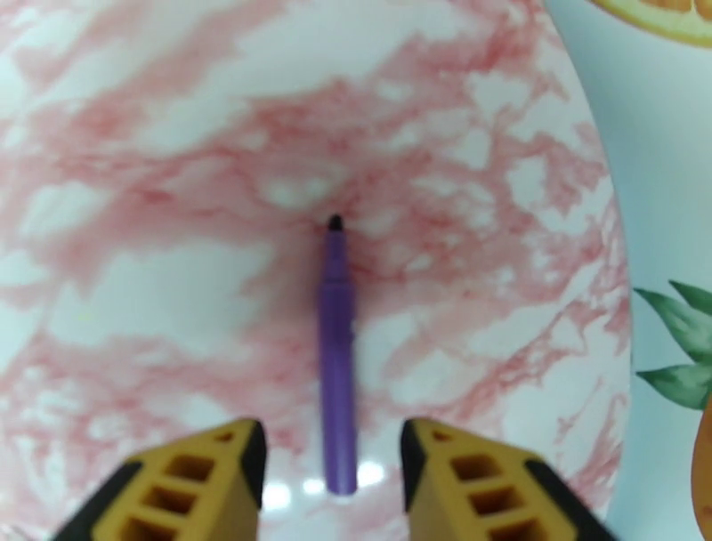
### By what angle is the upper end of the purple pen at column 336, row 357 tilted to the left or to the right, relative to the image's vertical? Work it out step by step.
Ends: upper column 333, row 214; lower column 339, row 495
Result: left by 1 degree

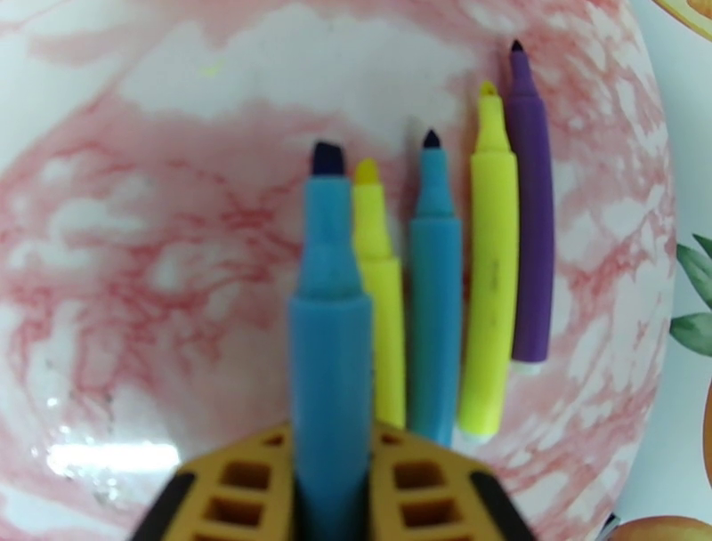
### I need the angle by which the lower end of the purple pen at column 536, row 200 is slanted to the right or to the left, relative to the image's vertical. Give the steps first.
Ends: lower column 532, row 363; upper column 511, row 40
Result: right by 4 degrees

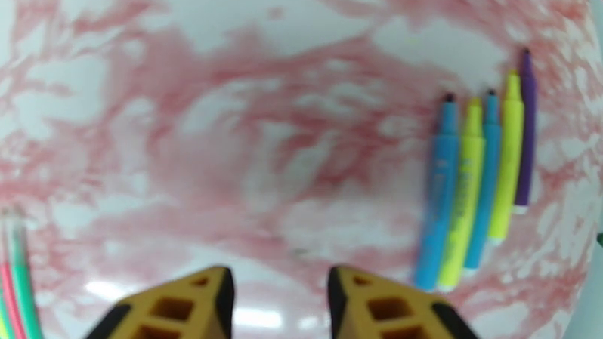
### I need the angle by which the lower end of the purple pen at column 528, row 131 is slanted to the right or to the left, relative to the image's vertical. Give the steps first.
Ends: lower column 519, row 213; upper column 526, row 48
Result: left by 2 degrees

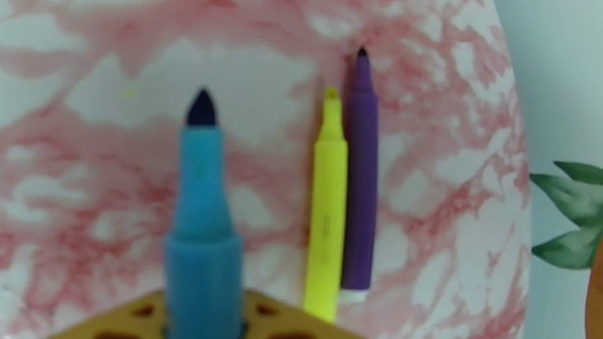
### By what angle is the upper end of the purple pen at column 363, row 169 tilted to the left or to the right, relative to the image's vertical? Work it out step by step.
Ends: upper column 359, row 48; lower column 356, row 290
Result: right by 1 degree

